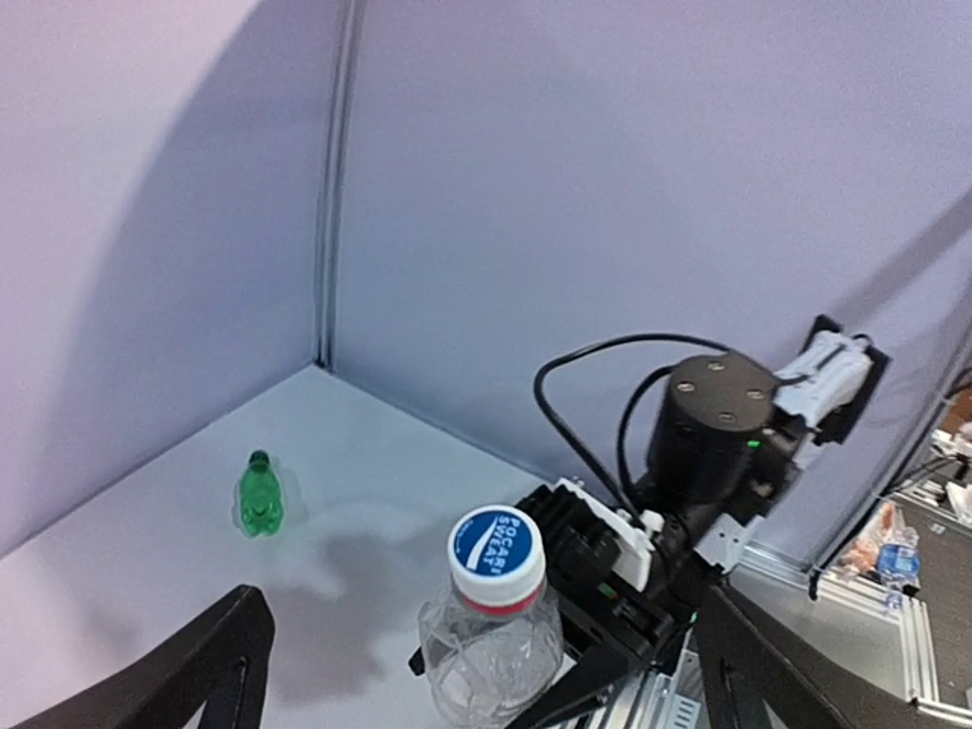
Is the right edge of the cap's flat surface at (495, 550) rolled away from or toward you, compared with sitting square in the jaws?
Toward.
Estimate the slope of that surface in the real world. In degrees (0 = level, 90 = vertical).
21°.
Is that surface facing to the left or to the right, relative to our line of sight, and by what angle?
8° left.
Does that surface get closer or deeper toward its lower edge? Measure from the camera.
Closer.
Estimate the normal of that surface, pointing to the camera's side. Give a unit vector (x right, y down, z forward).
x=-0.14, y=-0.72, z=-0.68
